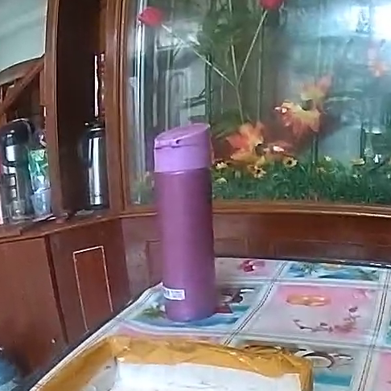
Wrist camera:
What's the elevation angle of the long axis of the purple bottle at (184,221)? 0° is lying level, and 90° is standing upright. 89°
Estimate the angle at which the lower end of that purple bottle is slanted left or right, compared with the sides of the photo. right by 3°
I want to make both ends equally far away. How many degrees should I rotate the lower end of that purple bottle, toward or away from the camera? turn it toward the camera by 11°
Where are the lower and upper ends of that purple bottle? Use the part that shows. (192,321) and (181,122)
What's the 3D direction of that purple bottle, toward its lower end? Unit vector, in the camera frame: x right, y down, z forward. x=0.07, y=0.99, z=0.13
